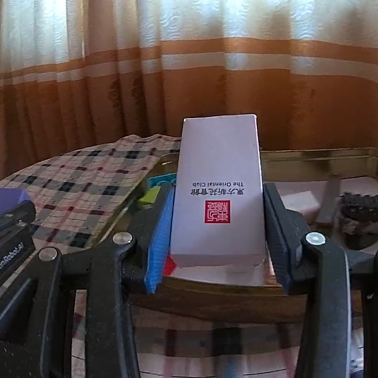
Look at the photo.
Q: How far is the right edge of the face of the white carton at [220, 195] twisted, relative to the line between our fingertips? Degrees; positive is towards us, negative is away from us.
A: 5
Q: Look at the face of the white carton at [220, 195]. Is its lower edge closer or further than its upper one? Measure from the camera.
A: Closer
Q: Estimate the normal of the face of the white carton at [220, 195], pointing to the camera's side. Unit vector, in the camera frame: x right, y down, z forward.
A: [-0.18, -0.44, -0.88]
